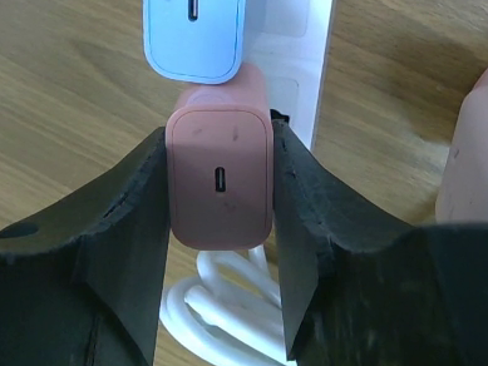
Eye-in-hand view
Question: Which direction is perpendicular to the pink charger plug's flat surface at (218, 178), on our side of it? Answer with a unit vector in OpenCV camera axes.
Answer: [-0.04, 0.43, -0.90]

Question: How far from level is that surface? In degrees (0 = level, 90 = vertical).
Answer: 12 degrees

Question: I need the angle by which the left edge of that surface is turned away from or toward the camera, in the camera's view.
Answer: 5 degrees away from the camera

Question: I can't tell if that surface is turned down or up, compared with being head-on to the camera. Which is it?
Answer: down

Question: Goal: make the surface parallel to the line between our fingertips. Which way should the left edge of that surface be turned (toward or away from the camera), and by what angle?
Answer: turn it 2 degrees toward the camera

